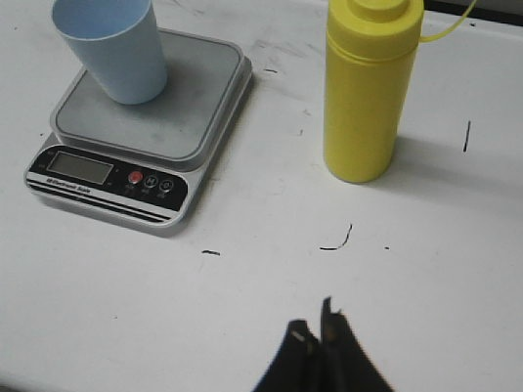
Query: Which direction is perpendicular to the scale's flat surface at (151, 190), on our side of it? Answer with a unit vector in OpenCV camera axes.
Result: [-0.13, -0.42, -0.90]
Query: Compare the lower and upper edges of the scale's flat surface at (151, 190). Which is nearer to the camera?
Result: The lower edge
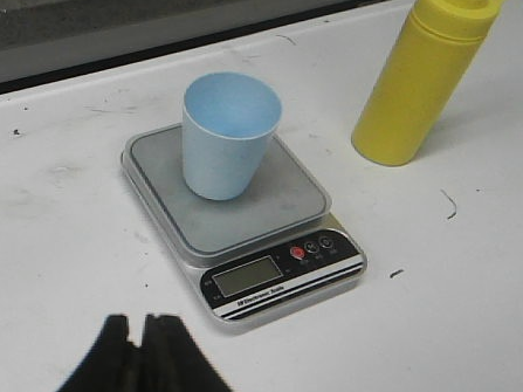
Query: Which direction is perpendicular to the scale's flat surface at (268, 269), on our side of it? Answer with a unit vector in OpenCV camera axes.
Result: [0.28, -0.58, -0.77]
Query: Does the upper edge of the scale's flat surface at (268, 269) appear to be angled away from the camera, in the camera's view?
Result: Yes
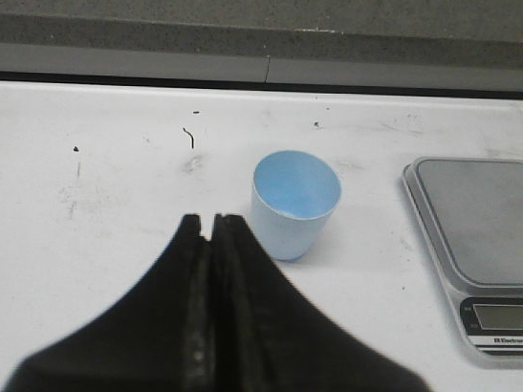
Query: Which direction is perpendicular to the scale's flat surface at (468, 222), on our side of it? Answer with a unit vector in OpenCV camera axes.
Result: [0.12, -0.59, -0.80]
